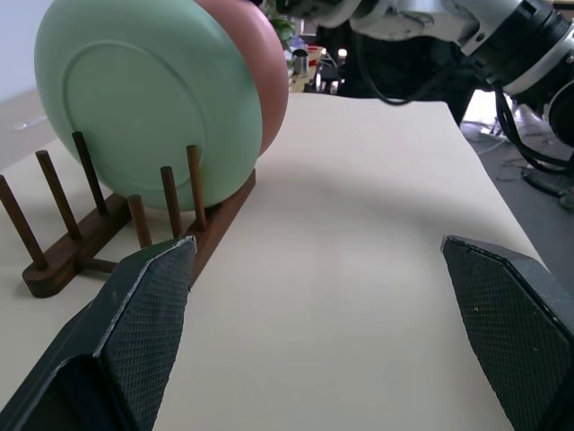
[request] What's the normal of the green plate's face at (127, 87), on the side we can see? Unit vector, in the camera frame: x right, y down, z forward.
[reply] [-0.23, 0.55, -0.80]
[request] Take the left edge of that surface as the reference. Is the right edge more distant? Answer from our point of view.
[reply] no
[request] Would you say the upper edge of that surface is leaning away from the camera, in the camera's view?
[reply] no
